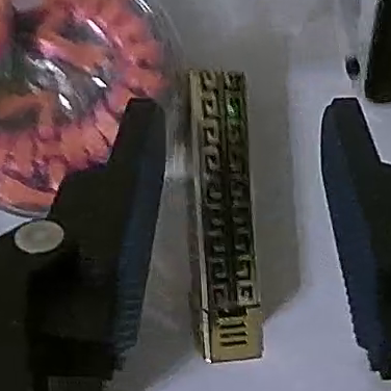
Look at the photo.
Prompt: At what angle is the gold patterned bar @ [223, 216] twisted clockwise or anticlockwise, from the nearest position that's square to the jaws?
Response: anticlockwise by 4 degrees

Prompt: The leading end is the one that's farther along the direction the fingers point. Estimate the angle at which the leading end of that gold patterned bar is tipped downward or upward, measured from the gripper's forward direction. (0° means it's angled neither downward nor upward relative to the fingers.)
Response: up by 56 degrees

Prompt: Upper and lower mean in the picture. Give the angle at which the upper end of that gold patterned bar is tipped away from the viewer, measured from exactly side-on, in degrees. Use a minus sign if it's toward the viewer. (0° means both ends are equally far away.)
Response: -5

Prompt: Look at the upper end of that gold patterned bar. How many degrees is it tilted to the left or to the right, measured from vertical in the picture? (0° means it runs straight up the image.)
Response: left by 3 degrees

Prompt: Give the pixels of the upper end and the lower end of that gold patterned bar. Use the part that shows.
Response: [216, 69] and [232, 362]

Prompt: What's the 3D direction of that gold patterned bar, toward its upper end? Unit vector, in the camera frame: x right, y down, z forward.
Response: [-0.04, -1.00, -0.06]

